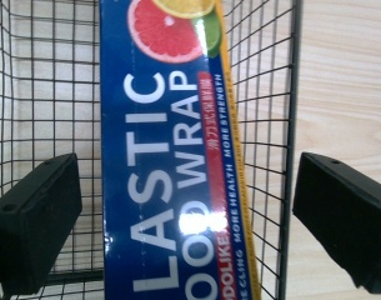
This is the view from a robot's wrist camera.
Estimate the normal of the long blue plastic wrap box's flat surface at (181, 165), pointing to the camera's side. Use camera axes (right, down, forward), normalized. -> x=0.27, y=-0.20, z=-0.94
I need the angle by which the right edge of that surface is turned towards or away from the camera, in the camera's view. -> away from the camera by 14°
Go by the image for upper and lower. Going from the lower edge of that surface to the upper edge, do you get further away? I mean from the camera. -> yes
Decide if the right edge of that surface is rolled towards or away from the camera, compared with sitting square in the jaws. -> away from the camera
